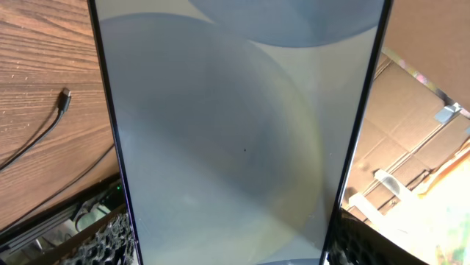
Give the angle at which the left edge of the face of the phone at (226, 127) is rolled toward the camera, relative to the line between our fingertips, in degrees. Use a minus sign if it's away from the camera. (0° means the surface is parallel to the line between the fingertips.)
-2
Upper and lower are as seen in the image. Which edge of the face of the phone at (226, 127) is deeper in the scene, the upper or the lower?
Lower.
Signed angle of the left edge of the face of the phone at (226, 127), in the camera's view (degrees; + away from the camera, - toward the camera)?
5
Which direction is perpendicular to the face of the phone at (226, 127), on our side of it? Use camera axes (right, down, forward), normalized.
(-0.05, 0.36, -0.93)
